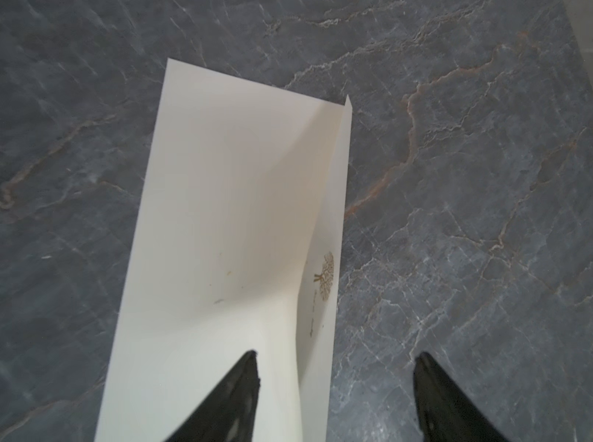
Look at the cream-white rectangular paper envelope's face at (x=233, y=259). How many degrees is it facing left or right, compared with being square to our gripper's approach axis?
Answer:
Right by 17 deg
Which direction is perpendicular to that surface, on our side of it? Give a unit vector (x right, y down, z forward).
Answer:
(0.10, -0.11, -0.99)
